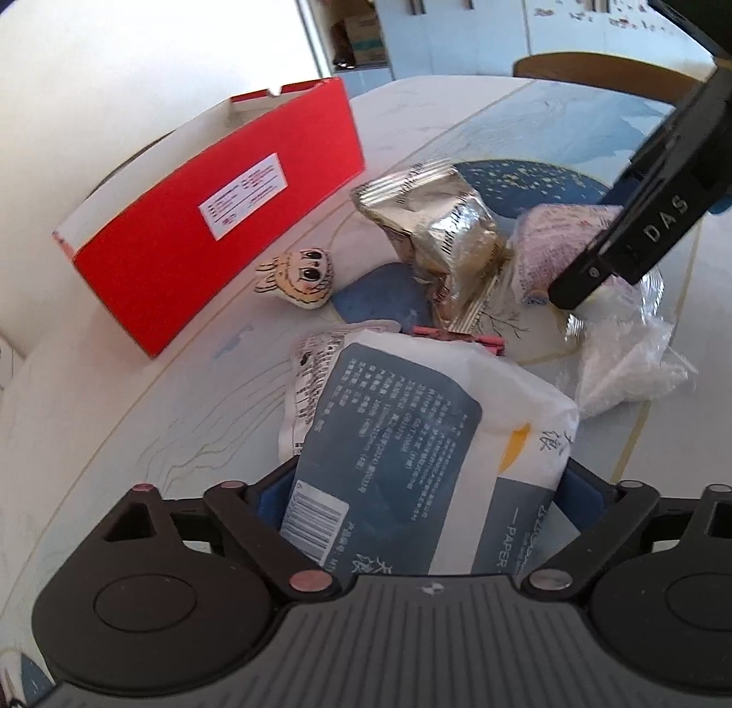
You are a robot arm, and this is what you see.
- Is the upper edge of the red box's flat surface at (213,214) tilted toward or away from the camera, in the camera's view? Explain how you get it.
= Normal (right, down, forward): [0.75, 0.38, -0.54]
Result: toward
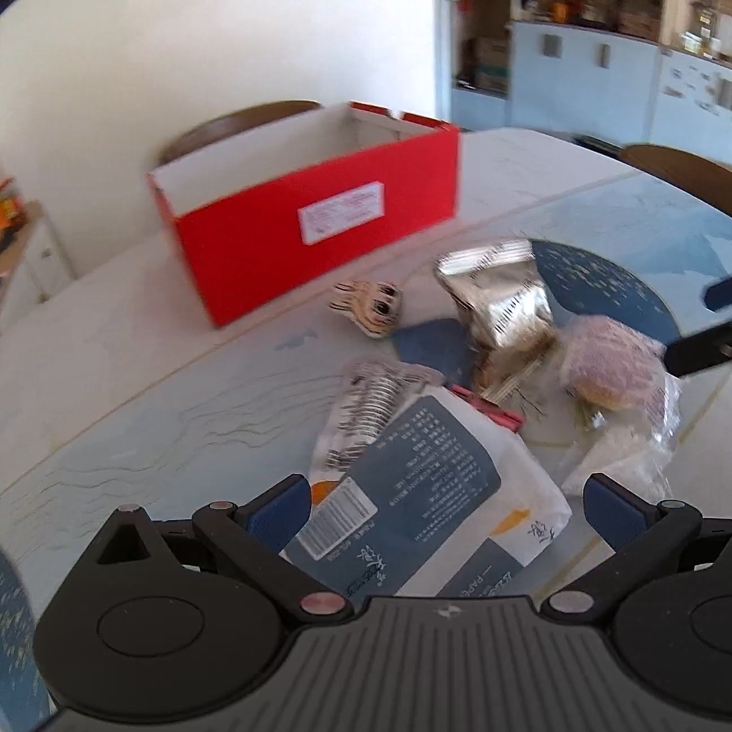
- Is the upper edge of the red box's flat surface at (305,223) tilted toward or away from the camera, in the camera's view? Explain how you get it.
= Normal (right, down, forward): [0.56, 0.59, -0.59]
Result: toward
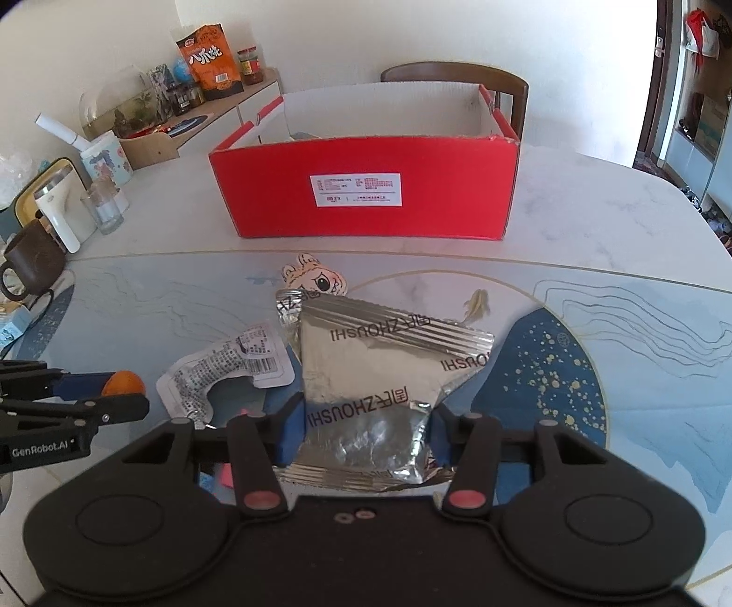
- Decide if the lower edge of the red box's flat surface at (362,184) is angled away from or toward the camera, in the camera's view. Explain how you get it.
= Normal (right, down, forward): [-0.15, 0.79, -0.60]
Result: away
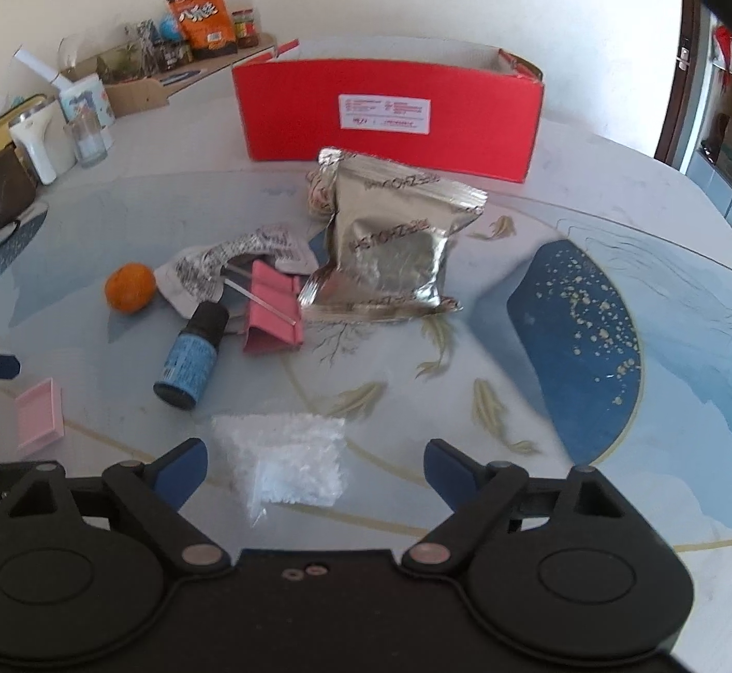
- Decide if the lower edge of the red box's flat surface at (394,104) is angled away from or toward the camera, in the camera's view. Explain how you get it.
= Normal (right, down, forward): [-0.18, 0.80, -0.57]
Result: away
